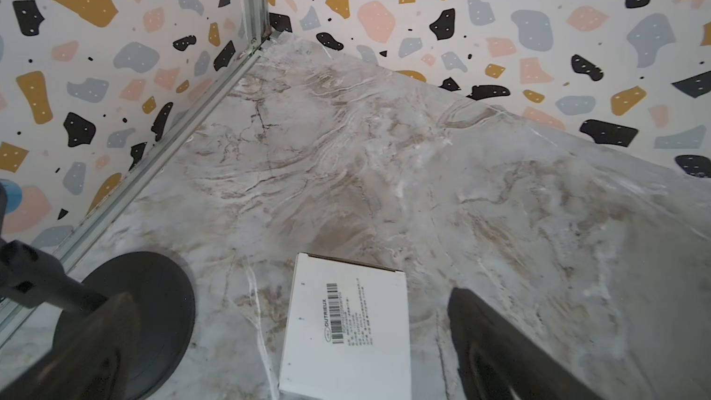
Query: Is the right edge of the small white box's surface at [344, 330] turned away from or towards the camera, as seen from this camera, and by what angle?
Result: 9 degrees away.
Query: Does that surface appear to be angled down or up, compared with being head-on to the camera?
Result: Up.
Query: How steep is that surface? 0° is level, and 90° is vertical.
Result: 1 degree.
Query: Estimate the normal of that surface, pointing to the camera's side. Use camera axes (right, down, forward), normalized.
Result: x=0.18, y=-0.46, z=-0.87
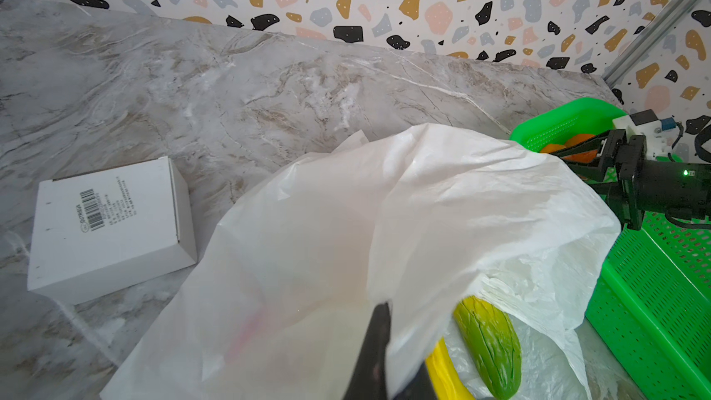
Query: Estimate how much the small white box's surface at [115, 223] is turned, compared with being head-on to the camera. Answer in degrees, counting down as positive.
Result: -28
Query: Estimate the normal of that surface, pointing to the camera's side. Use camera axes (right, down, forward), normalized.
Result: x=0.13, y=-0.45, z=-0.88
